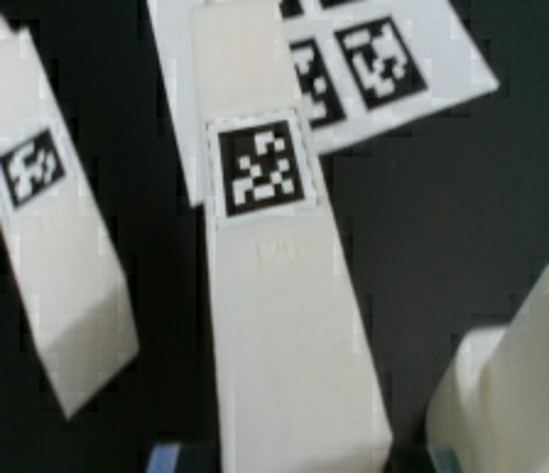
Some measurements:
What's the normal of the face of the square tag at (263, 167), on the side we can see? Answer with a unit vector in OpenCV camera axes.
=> (-0.01, -0.69, -0.72)
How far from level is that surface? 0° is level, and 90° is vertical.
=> 7°
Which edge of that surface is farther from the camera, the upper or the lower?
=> The upper edge
